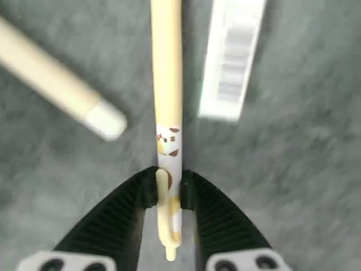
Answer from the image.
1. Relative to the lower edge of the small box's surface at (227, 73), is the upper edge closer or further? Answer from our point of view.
closer
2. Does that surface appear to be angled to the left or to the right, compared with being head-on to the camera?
right
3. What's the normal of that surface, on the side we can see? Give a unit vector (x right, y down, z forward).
x=0.10, y=0.38, z=-0.92
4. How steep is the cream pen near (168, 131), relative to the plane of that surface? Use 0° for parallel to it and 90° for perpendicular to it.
1 deg
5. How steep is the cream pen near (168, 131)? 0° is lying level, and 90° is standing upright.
1 deg
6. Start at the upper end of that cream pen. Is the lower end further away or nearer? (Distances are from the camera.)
further away
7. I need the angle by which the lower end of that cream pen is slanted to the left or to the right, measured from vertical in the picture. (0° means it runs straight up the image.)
1 deg right
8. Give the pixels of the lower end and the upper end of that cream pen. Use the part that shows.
(171, 261) and (165, 0)
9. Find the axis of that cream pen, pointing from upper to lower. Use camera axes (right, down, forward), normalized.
x=0.00, y=0.91, z=0.41
